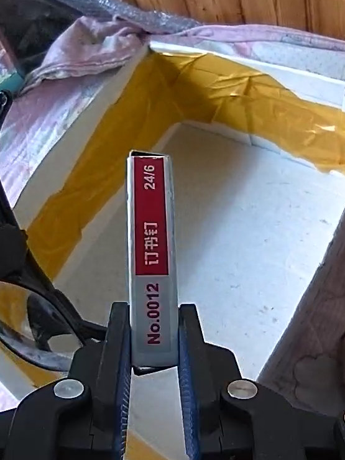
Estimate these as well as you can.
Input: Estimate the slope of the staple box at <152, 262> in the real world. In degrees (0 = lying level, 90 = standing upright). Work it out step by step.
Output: Ends: upper <148, 150>; lower <155, 374>
Axis, lower to upper (right, down, forward): [-0.05, -0.96, 0.28]
Up: [-0.26, -0.46, -0.85]
Result: 12°
